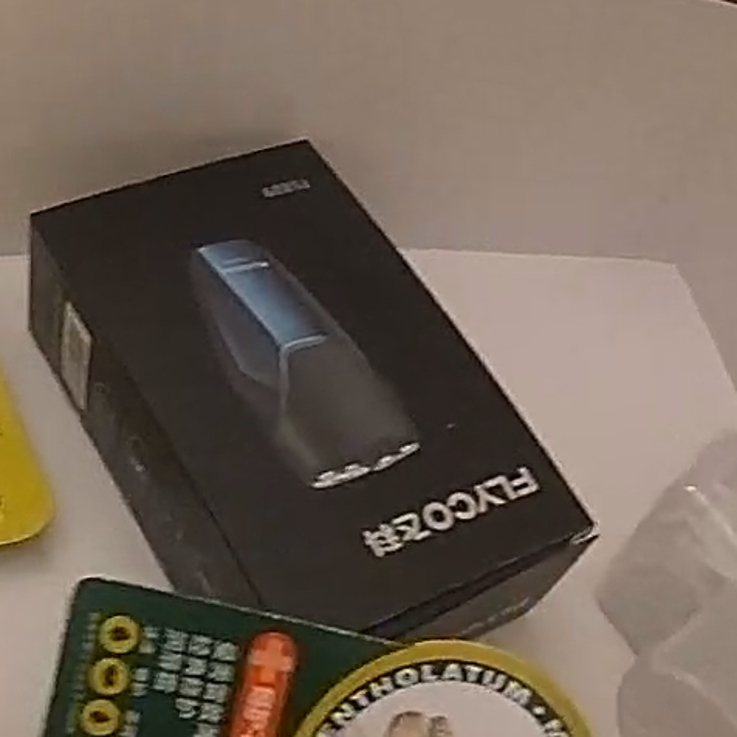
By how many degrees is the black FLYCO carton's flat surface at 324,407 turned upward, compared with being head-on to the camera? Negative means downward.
37

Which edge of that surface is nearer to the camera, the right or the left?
left

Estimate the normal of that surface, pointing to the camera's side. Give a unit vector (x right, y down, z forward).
x=0.24, y=-0.61, z=-0.76

